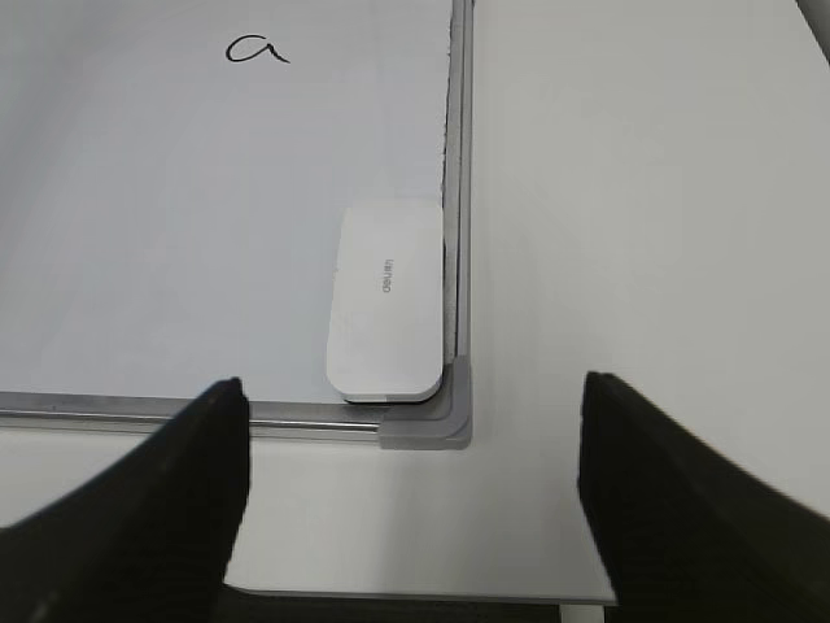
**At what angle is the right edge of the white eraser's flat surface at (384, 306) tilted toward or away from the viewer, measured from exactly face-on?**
Toward the viewer by 7°

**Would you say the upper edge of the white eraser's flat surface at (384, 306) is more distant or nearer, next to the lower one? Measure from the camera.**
More distant

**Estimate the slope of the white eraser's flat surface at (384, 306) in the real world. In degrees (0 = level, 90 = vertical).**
4°

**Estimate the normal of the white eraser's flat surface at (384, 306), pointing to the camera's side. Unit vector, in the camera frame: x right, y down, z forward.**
(-0.07, -0.56, -0.82)

